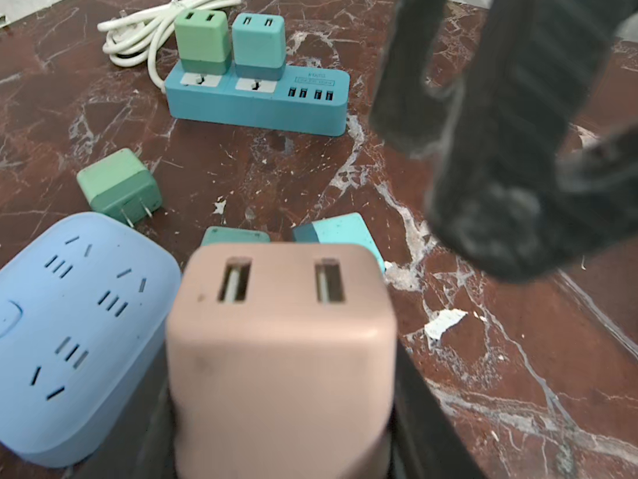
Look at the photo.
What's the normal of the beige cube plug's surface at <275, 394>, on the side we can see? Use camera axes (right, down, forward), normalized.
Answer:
(0.06, 0.41, -0.91)
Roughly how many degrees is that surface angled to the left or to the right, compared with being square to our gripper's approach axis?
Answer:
1 deg to the left
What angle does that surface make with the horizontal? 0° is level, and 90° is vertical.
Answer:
58 deg
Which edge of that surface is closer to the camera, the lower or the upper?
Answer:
the upper edge
